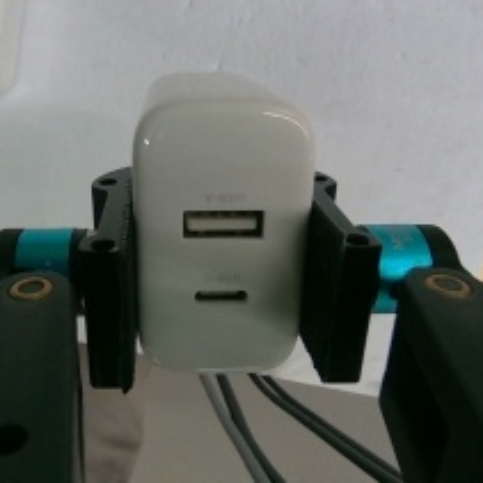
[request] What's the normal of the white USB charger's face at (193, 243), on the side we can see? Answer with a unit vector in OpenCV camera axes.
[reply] [0.17, 0.38, -0.91]
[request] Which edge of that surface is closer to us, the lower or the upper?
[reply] the upper edge
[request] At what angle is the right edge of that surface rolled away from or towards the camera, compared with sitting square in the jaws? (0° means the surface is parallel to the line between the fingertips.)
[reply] 1° away from the camera
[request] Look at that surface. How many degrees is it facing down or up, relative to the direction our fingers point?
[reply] 0°
